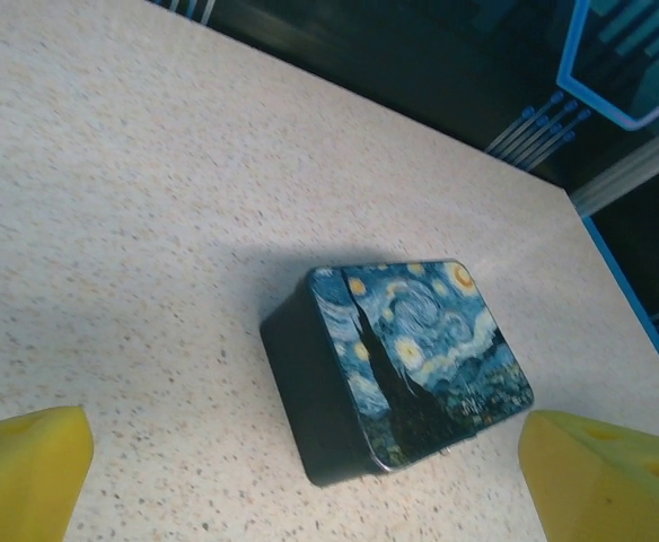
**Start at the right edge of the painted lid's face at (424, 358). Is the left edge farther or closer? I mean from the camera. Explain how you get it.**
Normal (right, down, forward): [0.54, -0.50, -0.68]
Result: Closer.

